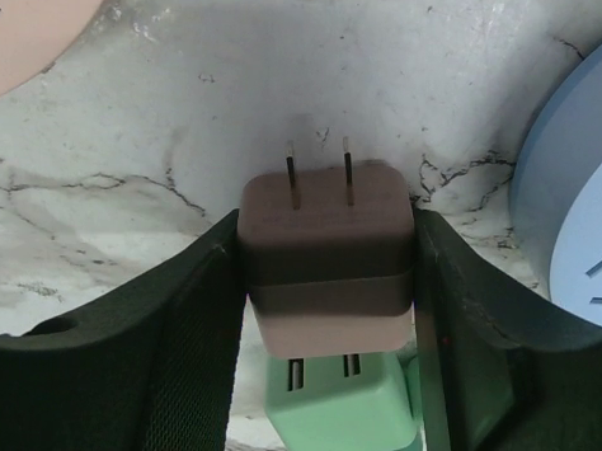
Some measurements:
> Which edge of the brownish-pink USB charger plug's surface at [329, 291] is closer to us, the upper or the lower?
The upper edge.
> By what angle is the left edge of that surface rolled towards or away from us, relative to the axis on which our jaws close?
Towards us by 3°.
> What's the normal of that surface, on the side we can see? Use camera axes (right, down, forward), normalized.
x=-0.02, y=0.65, z=-0.76
